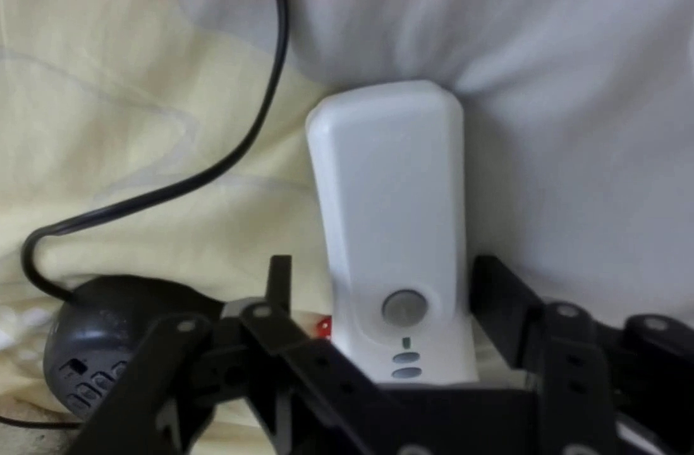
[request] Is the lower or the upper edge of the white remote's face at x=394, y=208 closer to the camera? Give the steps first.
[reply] Normal (right, down, forward): x=0.03, y=0.32, z=-0.95
Result: the upper edge
